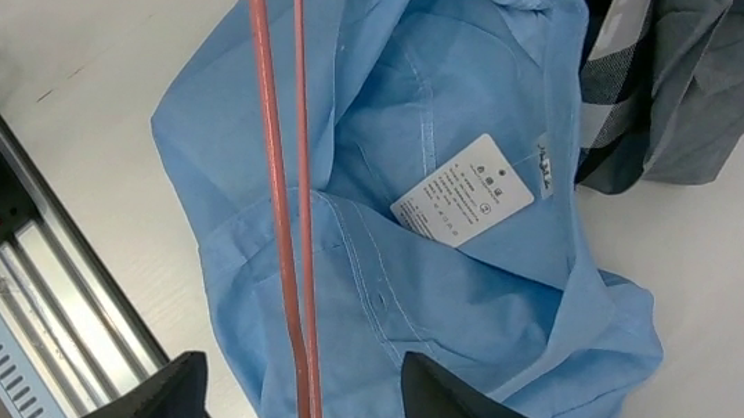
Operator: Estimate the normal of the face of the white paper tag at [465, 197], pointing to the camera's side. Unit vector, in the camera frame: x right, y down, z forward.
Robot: [-0.57, 0.35, -0.75]
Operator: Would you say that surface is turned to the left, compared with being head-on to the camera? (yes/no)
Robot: Yes.
